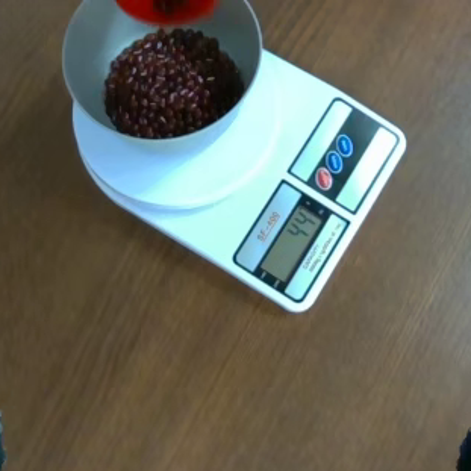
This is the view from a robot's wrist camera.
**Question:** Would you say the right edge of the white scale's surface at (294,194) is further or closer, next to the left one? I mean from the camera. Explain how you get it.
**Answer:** Normal (right, down, forward): (0.08, -0.20, -0.98)
Result: further

